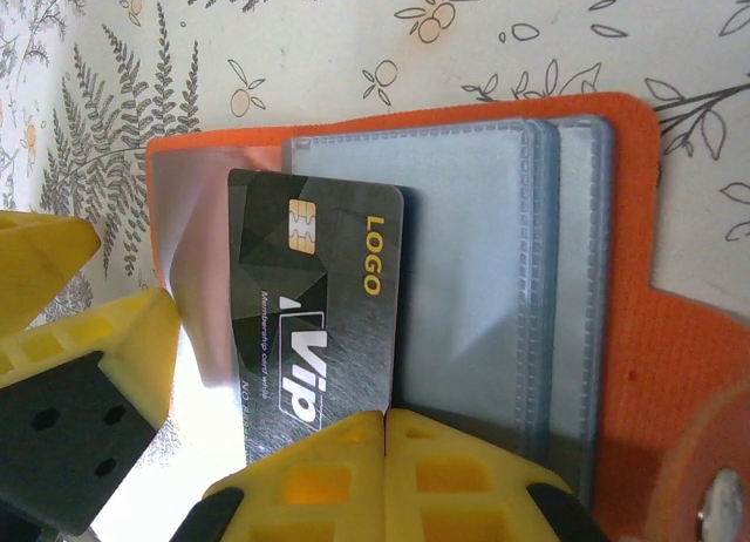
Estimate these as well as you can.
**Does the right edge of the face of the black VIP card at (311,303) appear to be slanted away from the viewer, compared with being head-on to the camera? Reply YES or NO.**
NO

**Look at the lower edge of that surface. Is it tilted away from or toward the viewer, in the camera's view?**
Away.

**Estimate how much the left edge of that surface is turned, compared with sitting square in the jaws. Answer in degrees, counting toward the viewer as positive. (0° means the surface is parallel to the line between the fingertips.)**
-36

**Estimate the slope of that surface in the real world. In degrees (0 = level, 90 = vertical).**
3 degrees.

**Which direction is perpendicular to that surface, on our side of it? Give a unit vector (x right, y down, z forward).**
(-0.59, 0.15, -0.79)

